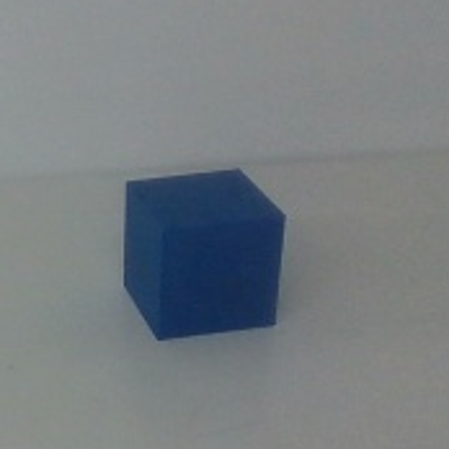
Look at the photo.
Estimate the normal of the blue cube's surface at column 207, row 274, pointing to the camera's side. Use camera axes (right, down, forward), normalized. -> [0.35, 0.41, -0.85]
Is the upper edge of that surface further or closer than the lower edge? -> closer
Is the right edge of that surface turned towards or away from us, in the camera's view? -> away from us
